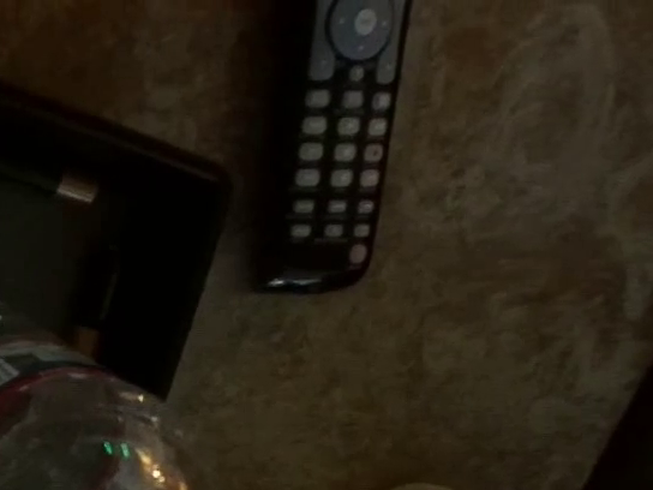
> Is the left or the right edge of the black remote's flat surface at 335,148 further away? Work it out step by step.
Normal (right, down, forward): (0.54, 0.13, -0.83)
Result: Right
